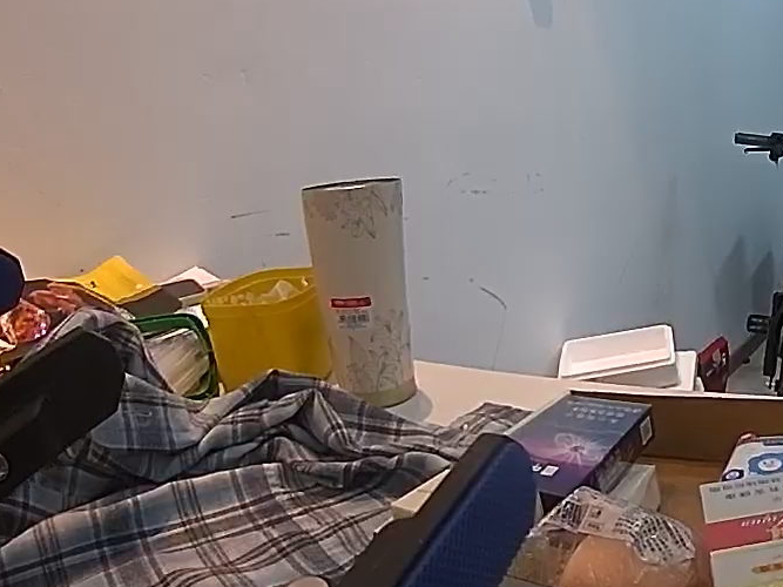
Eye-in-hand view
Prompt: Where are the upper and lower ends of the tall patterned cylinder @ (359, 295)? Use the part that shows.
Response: (351, 179) and (376, 409)

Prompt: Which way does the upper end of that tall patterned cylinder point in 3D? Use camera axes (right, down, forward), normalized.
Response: [-0.10, -0.97, -0.22]

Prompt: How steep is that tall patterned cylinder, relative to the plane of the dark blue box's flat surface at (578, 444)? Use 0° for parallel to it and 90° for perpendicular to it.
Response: 86 deg

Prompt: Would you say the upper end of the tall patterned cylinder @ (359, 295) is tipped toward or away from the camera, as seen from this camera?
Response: toward the camera

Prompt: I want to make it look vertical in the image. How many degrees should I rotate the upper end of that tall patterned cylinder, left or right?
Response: turn it 6 deg right

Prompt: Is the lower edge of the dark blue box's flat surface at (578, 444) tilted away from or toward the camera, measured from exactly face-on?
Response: toward the camera

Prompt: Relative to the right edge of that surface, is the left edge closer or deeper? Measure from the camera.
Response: deeper

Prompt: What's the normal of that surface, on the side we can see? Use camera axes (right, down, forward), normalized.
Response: [-0.14, -0.95, -0.27]

